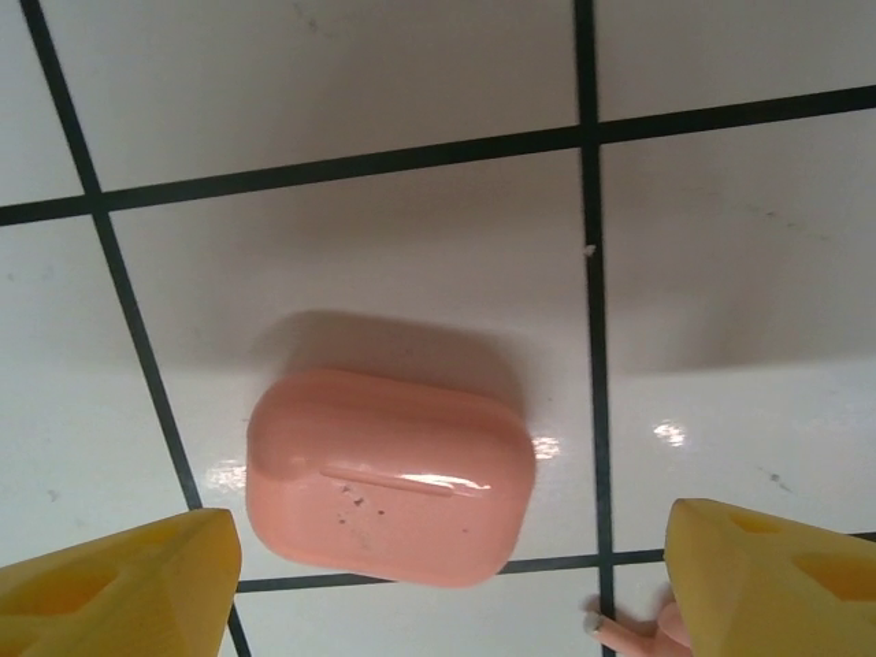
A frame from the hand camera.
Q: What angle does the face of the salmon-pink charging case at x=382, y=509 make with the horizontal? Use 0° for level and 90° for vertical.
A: 3 degrees
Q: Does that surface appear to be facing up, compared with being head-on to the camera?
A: No
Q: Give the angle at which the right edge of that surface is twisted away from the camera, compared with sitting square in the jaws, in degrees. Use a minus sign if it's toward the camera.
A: -1
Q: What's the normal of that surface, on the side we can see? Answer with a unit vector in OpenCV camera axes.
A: [-0.03, 0.37, -0.93]
